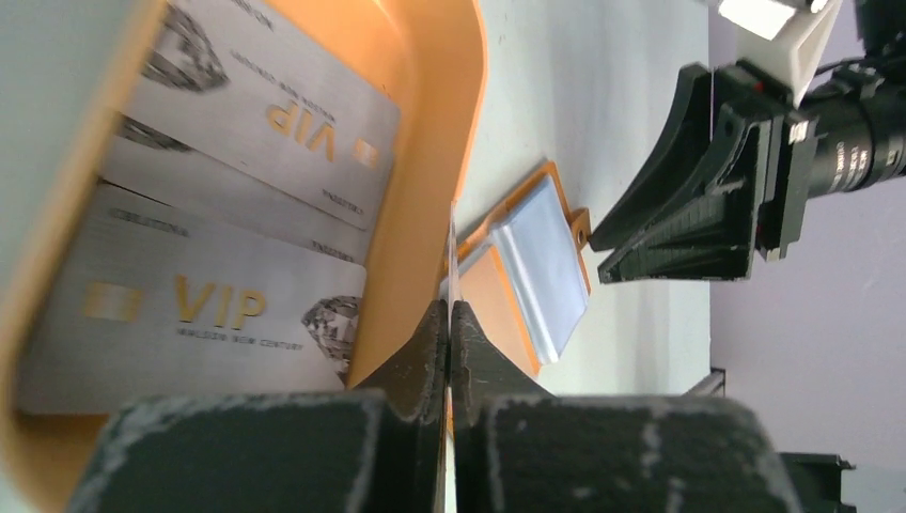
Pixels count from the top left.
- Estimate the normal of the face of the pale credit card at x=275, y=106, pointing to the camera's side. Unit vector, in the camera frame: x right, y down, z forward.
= [0.75, -0.01, -0.67]
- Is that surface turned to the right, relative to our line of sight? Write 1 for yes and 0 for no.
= 1
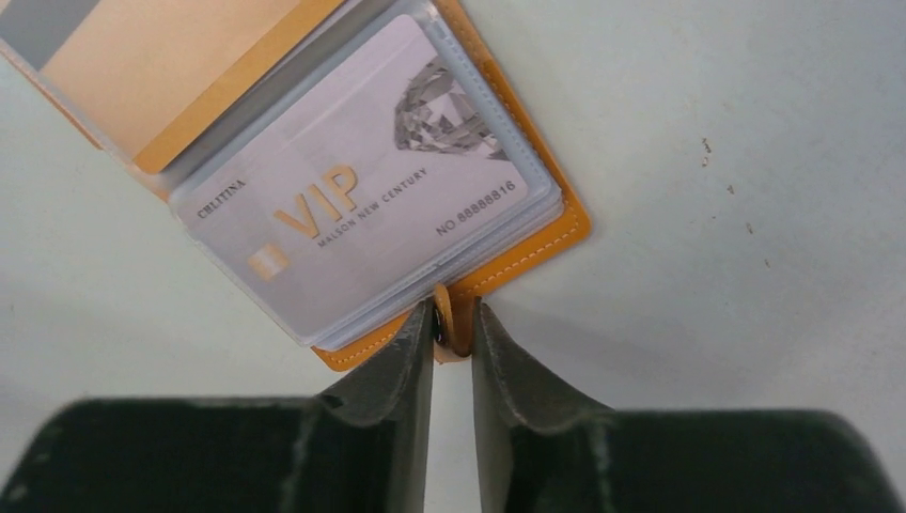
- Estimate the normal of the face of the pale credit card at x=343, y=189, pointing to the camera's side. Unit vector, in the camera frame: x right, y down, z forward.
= [-0.02, 0.43, -0.90]
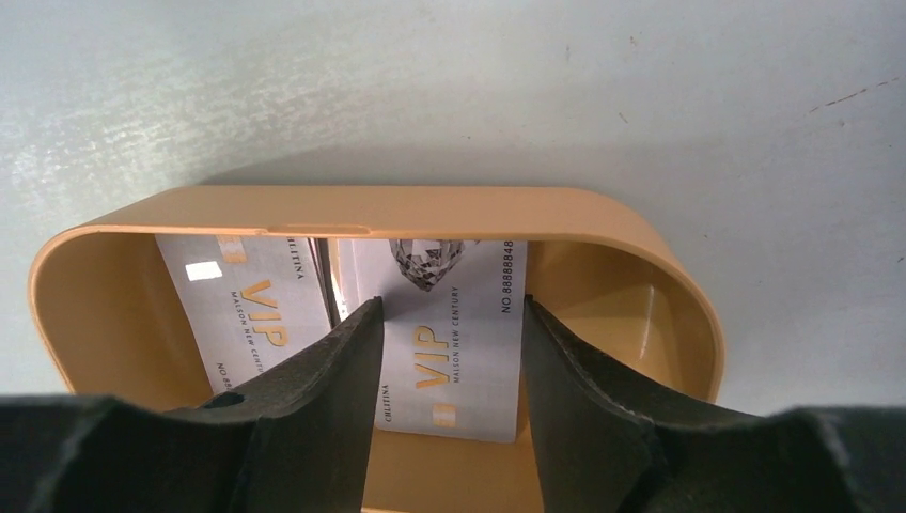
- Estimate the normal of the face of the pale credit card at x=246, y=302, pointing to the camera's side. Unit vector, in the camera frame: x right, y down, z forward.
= [-0.13, 0.47, -0.87]
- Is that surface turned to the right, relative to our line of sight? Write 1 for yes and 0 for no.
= 0
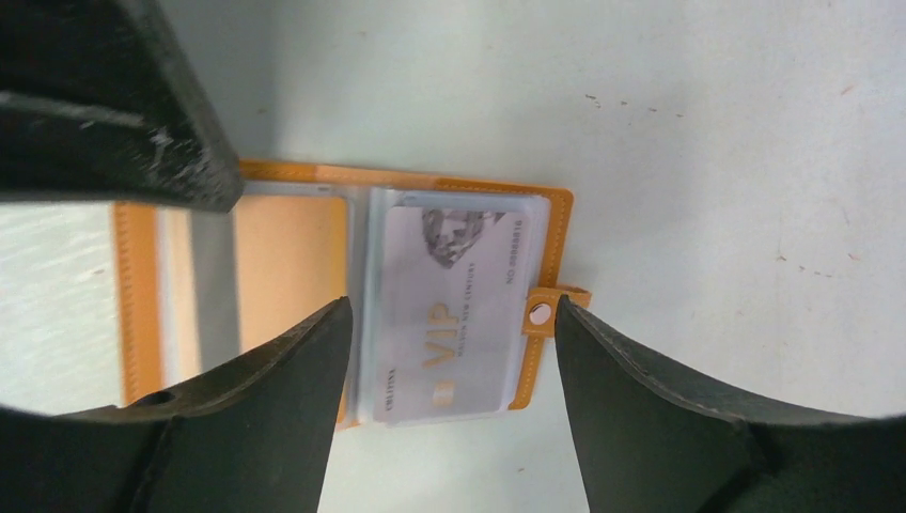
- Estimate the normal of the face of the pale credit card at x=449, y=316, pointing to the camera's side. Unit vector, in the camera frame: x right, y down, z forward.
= [0.32, 0.30, -0.90]
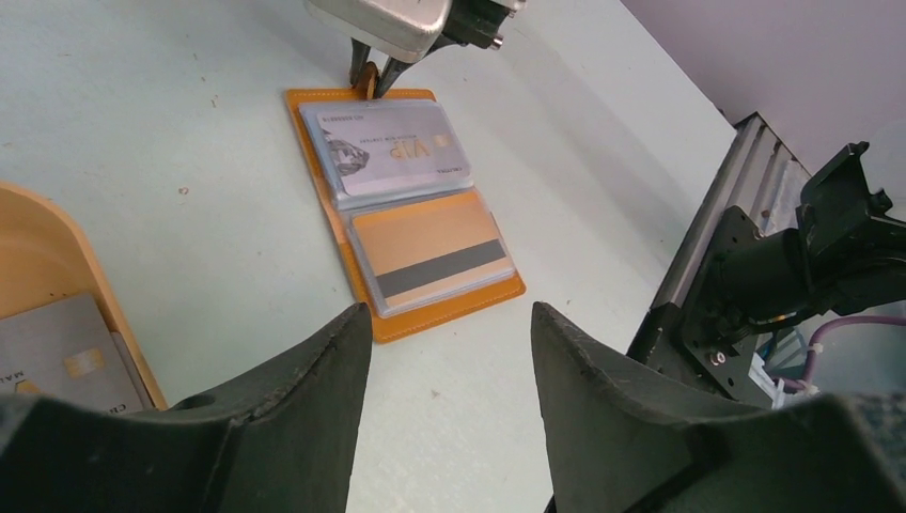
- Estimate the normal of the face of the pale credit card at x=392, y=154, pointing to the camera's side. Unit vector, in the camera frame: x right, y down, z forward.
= [0.46, -0.37, -0.81]
